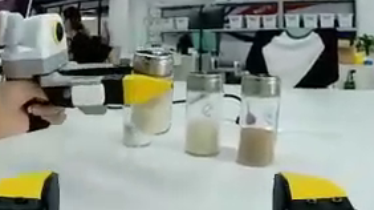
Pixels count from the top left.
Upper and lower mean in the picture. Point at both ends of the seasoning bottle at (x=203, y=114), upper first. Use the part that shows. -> (x=203, y=72) and (x=204, y=156)
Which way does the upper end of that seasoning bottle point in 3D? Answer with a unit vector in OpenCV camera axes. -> [-0.03, -0.97, -0.23]
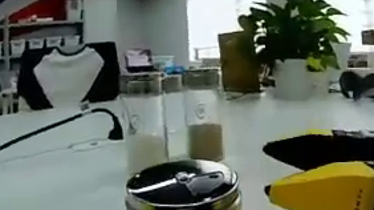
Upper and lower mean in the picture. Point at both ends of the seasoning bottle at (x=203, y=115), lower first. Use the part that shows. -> (x=205, y=161) and (x=201, y=68)
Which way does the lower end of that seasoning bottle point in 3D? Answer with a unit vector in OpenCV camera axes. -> [0.05, 0.99, 0.16]
